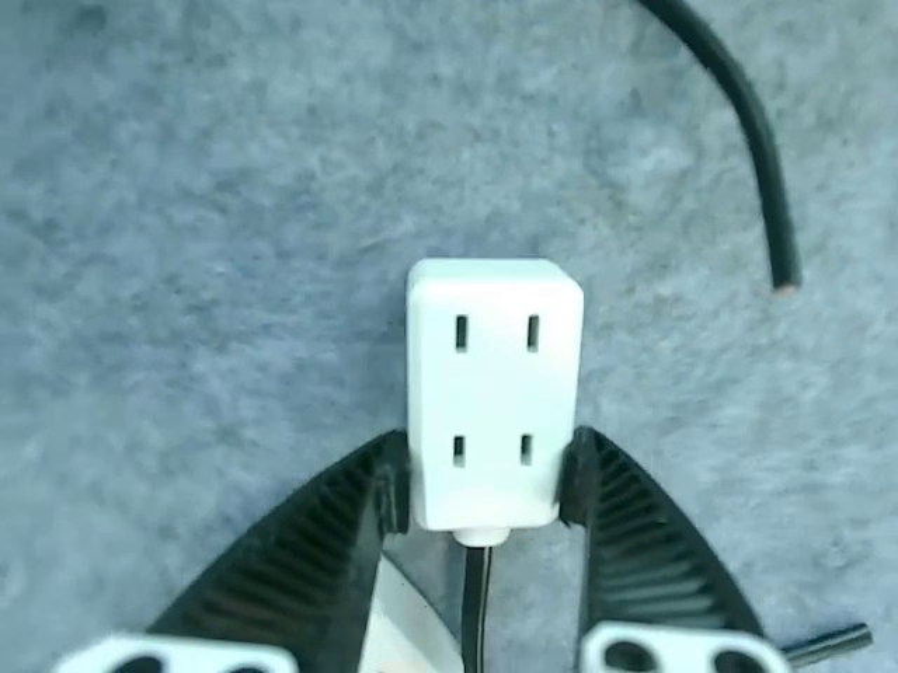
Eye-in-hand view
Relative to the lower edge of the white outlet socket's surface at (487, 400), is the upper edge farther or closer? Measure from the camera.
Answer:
Closer
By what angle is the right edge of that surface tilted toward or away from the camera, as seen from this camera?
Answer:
8 degrees away
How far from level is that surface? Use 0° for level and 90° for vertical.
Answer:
1 degree
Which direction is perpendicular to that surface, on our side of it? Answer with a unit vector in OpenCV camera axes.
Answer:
(0.07, 0.28, -0.96)
